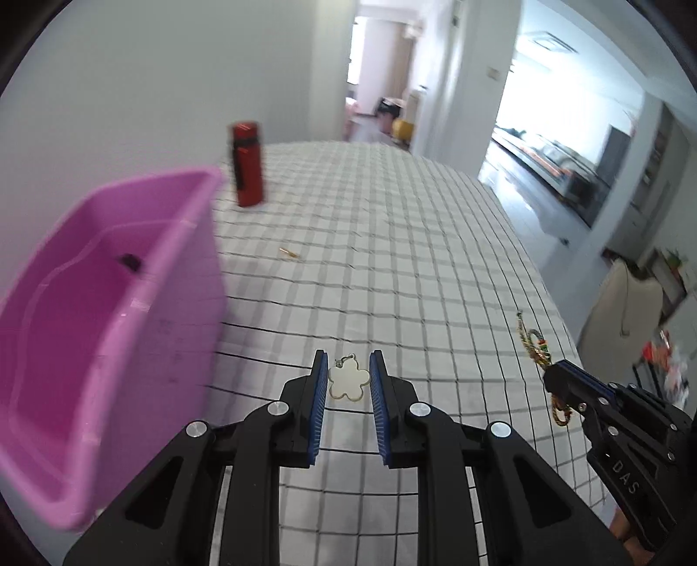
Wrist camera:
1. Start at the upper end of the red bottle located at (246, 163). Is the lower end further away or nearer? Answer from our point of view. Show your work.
Ends: lower (251, 205); upper (242, 122)
Axis, upper to lower (right, down, forward): (-0.07, 0.71, 0.70)
Result: Further away.
